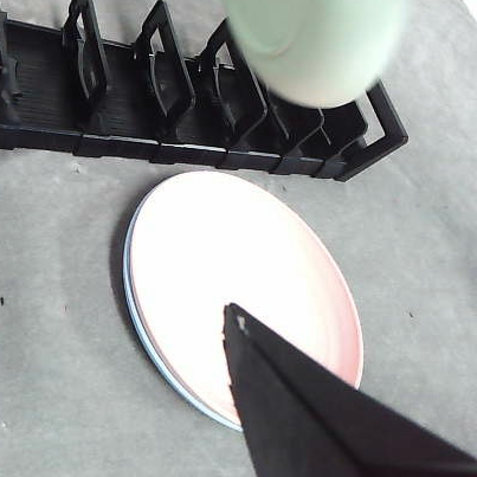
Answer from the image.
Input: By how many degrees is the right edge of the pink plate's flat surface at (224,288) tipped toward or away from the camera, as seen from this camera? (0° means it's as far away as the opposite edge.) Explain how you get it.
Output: Normal (right, down, forward): [0.59, -0.41, -0.70]
Result: 38° away from the camera
